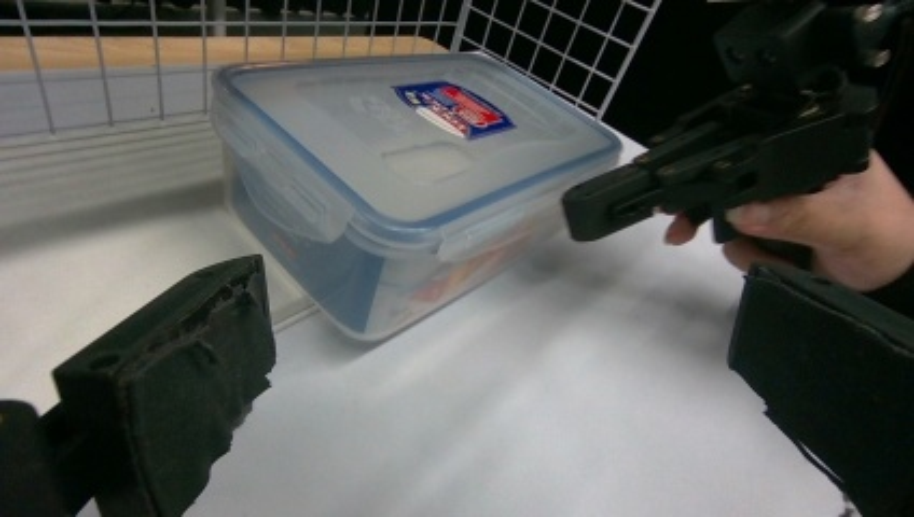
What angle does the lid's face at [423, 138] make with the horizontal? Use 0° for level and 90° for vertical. 3°
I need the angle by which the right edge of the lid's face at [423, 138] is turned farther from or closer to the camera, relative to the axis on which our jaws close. Farther from the camera by 16°
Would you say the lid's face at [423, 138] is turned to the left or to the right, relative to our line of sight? To the right
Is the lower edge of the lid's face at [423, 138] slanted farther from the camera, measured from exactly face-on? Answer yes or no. No
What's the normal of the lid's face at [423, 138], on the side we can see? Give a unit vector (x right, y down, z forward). [0.28, -0.70, -0.66]
